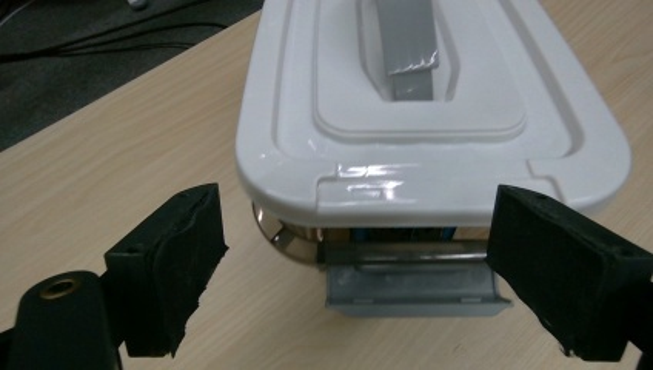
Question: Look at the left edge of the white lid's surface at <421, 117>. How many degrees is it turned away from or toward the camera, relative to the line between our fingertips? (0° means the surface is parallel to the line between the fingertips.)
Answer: 1 degree away from the camera

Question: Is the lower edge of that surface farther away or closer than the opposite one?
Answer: Closer

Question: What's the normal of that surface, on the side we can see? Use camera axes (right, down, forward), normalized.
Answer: x=-0.01, y=-0.52, z=-0.85

